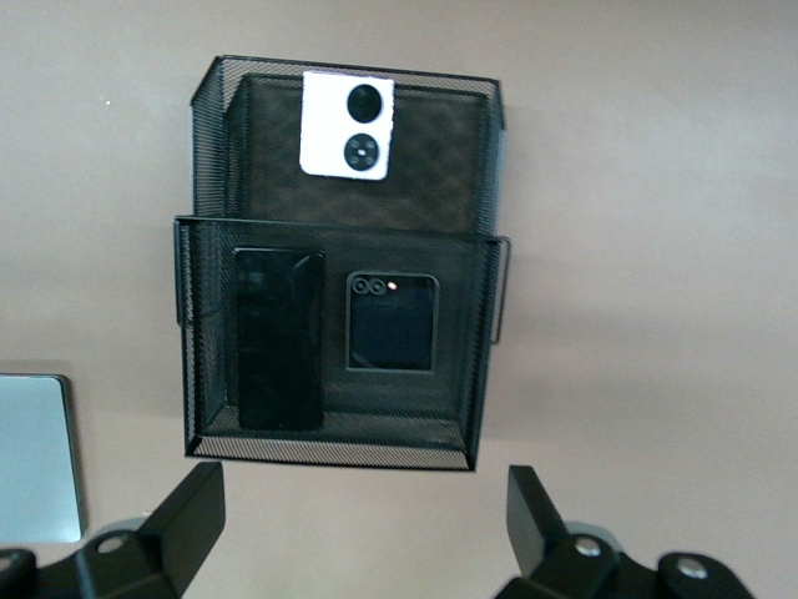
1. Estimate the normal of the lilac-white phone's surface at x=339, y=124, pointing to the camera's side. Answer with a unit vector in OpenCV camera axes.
[0.03, 0.22, -0.98]
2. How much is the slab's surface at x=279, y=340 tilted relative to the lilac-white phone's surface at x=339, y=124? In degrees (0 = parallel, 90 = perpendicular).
1°
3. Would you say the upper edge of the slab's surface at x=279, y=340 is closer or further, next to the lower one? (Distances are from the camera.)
Closer
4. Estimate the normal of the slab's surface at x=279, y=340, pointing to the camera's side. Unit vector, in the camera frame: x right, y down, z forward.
[0.04, 0.22, -0.98]
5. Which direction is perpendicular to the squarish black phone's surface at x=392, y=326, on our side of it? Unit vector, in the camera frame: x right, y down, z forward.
[-0.02, 0.21, -0.98]
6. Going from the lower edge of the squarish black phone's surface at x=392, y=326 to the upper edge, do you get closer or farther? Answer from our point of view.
Closer
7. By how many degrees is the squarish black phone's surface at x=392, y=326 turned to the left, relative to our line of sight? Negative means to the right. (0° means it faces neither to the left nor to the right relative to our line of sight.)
2
